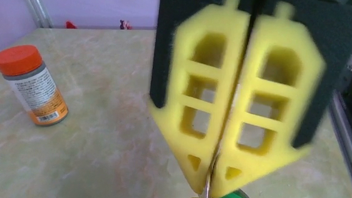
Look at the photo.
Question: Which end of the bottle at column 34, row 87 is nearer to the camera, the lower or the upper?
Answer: upper

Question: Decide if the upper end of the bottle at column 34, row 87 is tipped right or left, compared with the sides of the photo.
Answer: left

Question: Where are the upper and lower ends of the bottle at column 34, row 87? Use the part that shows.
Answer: column 11, row 47 and column 55, row 123

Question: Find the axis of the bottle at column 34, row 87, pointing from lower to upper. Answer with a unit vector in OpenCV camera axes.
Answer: x=-0.12, y=-0.82, z=-0.56

